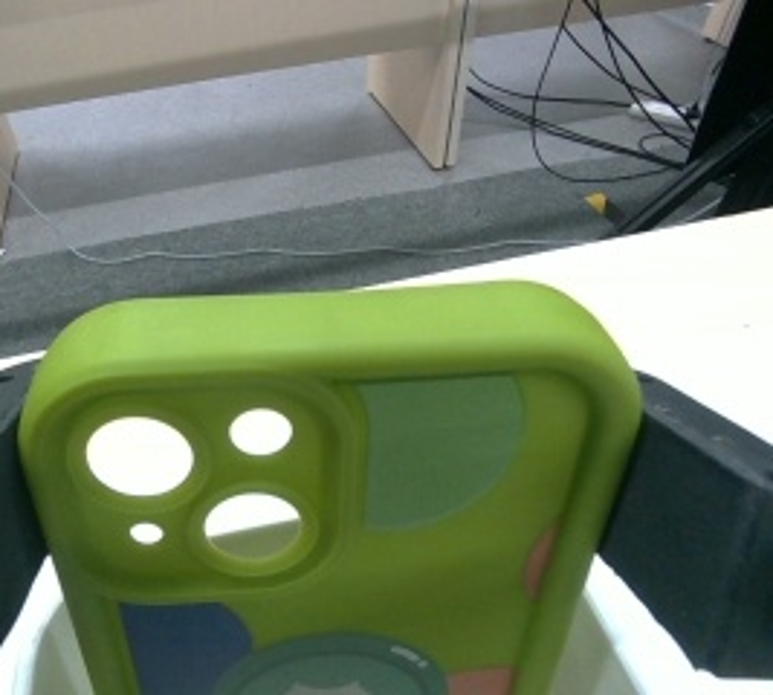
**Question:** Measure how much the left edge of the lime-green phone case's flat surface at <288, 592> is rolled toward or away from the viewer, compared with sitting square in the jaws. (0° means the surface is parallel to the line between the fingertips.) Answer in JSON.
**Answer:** {"direction": "toward", "degrees": 3}

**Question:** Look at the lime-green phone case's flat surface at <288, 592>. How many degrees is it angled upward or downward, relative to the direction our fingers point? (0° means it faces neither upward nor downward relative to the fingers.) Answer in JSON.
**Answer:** {"direction": "down", "degrees": 6}

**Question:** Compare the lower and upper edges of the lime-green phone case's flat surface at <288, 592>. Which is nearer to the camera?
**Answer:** upper

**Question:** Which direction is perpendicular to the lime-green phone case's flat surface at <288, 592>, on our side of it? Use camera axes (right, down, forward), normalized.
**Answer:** x=0.24, y=0.39, z=-0.89

